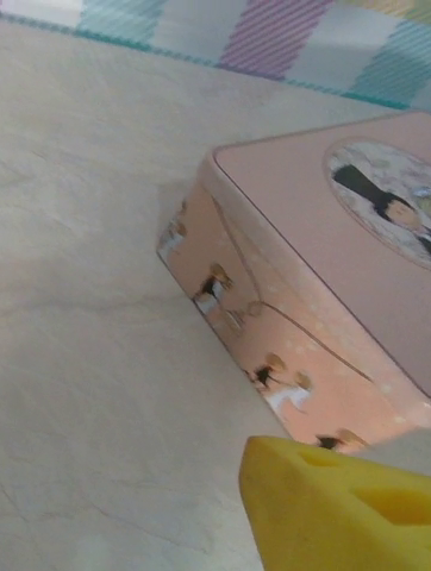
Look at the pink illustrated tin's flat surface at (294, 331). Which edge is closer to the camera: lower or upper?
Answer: The upper edge.
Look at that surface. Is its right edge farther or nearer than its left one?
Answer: Nearer.
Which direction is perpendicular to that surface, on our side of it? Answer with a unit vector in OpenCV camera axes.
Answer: (-0.69, 0.27, -0.67)
